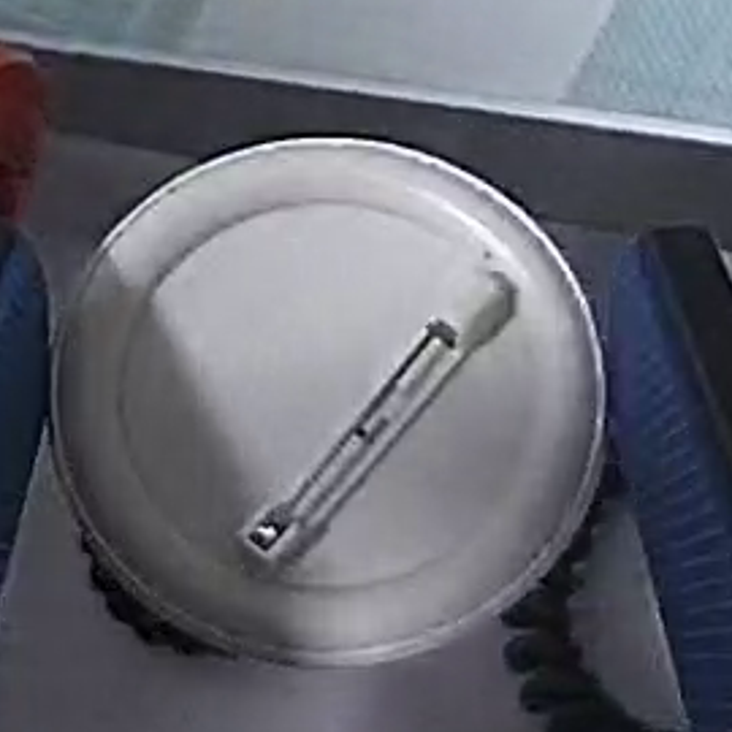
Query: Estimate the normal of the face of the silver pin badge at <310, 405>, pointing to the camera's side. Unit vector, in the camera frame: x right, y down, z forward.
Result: (-0.02, -0.25, -0.97)
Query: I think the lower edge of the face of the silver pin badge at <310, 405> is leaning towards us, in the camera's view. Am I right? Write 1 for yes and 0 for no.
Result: 1
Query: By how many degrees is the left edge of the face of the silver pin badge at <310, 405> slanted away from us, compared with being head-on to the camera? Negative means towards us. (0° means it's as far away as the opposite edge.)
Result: 3
